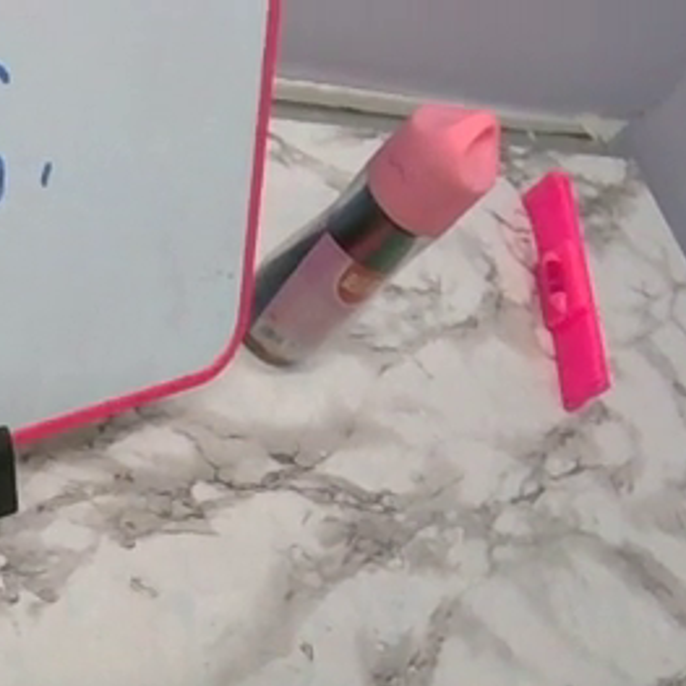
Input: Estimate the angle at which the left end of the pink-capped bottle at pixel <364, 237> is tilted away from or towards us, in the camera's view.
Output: 29° away
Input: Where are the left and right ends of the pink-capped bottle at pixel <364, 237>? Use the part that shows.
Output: <252, 349> and <489, 113>
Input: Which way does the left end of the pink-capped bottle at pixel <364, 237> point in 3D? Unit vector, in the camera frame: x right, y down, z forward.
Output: (-0.62, 0.57, 0.54)
